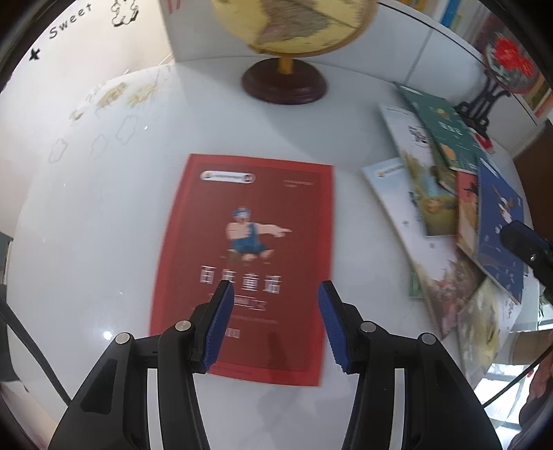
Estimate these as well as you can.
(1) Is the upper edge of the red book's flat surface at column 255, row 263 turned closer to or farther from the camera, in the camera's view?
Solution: farther from the camera
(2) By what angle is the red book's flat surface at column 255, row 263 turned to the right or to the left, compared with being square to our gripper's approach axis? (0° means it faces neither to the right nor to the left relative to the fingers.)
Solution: 2 degrees to the right
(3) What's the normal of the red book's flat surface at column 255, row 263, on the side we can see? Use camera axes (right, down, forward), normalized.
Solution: x=0.04, y=-0.34, z=-0.94
